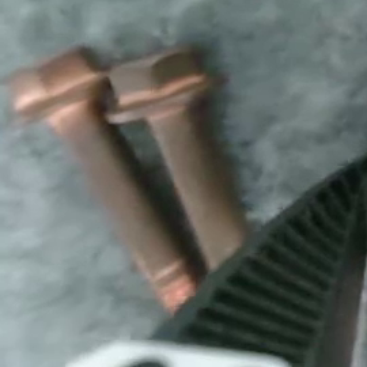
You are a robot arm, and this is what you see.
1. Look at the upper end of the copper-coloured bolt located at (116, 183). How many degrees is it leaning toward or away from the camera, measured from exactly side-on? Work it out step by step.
Ends: upper (46, 60); lower (184, 302)
Axis, lower to upper (right, down, forward): (-0.47, -0.87, -0.12)
Result: Toward by 5°.
